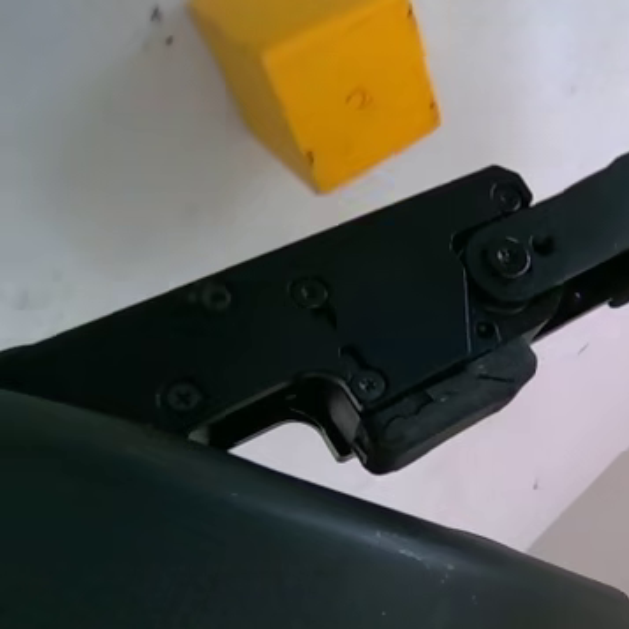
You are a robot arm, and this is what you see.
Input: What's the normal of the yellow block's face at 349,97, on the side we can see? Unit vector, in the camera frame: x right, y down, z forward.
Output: (0.47, 0.53, -0.70)
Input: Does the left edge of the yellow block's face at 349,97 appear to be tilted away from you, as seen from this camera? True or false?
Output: false
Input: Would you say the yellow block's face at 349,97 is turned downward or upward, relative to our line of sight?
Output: downward
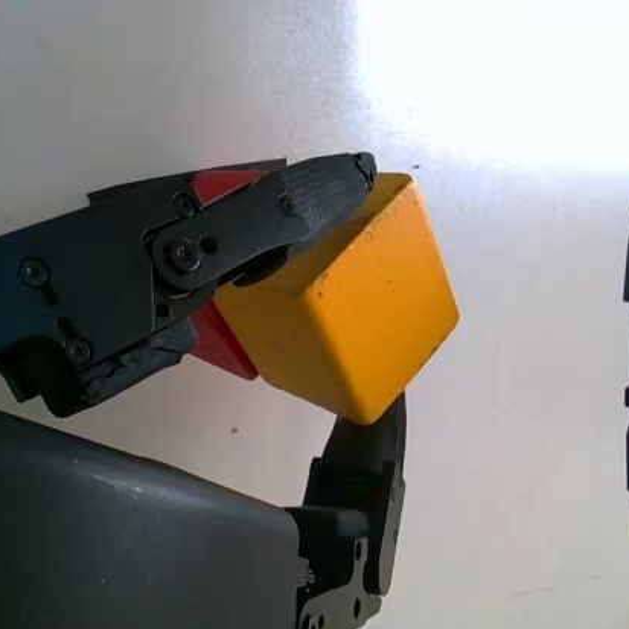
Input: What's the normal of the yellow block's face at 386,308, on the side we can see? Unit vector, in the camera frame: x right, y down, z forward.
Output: (0.64, 0.20, -0.74)
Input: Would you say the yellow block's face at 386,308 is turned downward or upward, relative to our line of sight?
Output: downward
